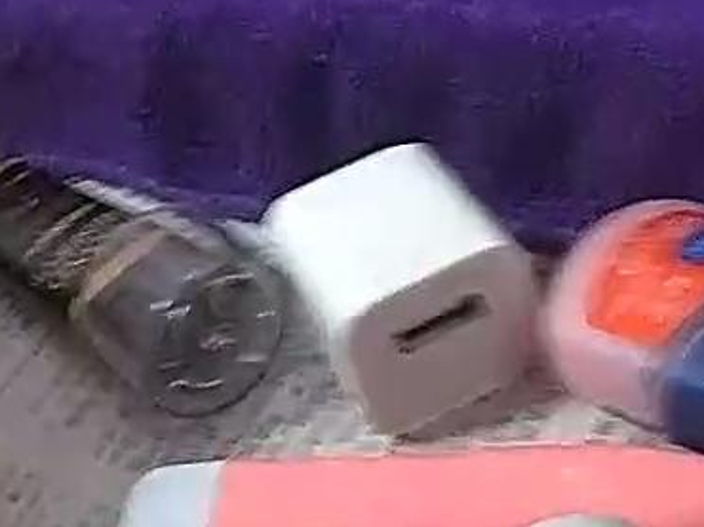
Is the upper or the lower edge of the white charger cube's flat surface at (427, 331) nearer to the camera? upper
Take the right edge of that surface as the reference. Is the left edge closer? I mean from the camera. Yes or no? yes
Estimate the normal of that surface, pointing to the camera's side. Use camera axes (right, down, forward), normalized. x=0.29, y=0.45, z=-0.85
